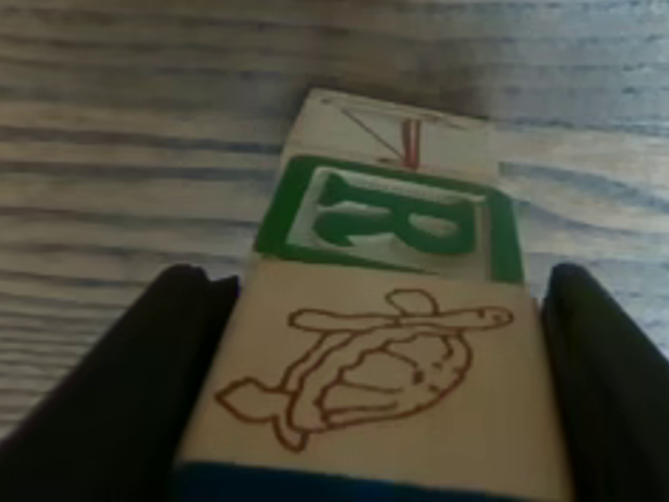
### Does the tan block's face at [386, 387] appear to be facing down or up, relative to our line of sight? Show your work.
Normal (right, down, forward): x=0.10, y=-0.84, z=-0.54
Result: up

